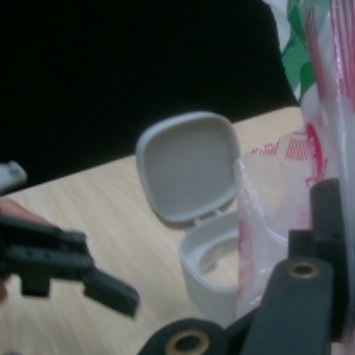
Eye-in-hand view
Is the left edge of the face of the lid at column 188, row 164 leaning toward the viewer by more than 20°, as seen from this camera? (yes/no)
Yes.
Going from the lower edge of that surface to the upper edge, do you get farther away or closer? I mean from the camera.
Closer.
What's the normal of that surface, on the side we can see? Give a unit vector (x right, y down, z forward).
(0.45, 0.37, -0.82)
